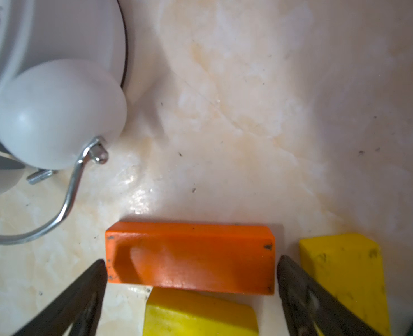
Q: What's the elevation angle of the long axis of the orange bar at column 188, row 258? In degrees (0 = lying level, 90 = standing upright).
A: 2 degrees
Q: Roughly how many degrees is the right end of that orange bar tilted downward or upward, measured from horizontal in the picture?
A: 5 degrees downward
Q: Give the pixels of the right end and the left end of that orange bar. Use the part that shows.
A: column 277, row 265 and column 102, row 250
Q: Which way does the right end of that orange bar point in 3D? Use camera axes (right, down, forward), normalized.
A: x=1.00, y=0.03, z=-0.02
